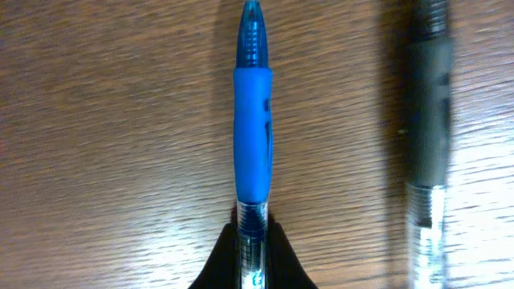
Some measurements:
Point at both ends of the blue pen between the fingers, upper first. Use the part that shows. (x=252, y=0) and (x=252, y=288)
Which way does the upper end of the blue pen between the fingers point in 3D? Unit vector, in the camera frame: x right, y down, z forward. (0.00, -0.98, -0.21)
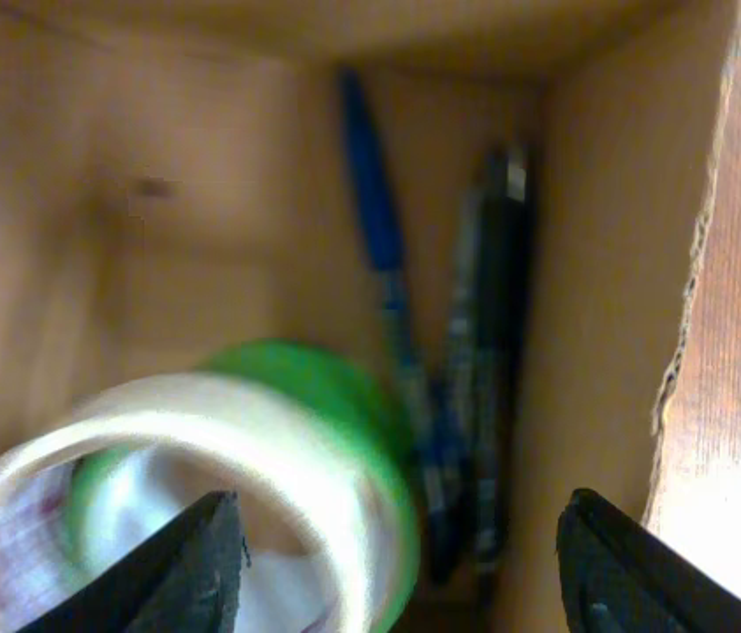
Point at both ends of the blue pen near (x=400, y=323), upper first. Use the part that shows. (x=344, y=72) and (x=456, y=574)
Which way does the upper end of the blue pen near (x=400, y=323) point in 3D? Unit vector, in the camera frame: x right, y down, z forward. (-0.22, -0.96, -0.15)
